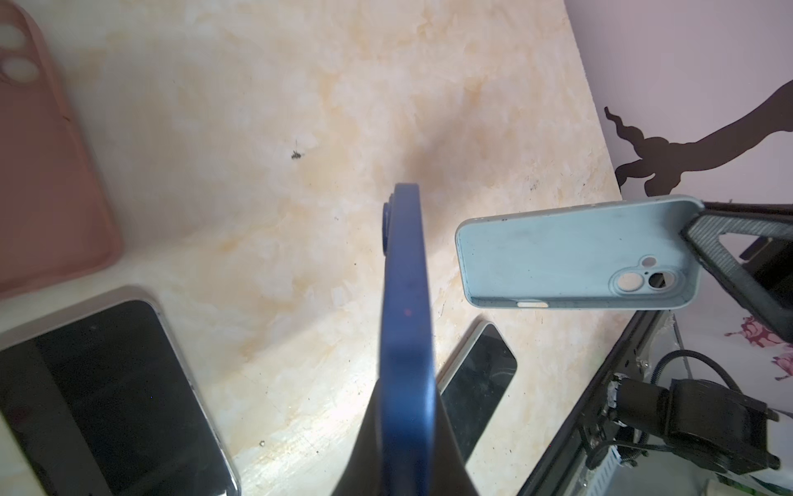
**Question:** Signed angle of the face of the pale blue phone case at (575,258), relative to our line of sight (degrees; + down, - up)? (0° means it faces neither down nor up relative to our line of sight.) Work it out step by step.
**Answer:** Normal (right, down, forward): [-0.32, 0.50, -0.80]
Result: 32

